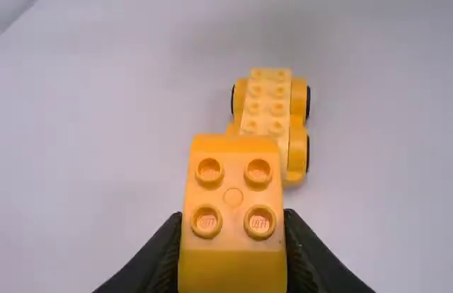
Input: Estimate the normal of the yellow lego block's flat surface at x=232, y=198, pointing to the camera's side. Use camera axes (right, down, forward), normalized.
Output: (-0.07, -0.44, -0.90)
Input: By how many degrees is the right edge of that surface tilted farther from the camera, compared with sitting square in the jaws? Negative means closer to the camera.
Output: -2
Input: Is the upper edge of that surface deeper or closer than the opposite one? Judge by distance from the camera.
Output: Deeper
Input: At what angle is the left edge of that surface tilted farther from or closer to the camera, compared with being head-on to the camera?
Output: Farther by 3 deg
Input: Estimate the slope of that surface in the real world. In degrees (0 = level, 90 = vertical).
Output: 9 deg
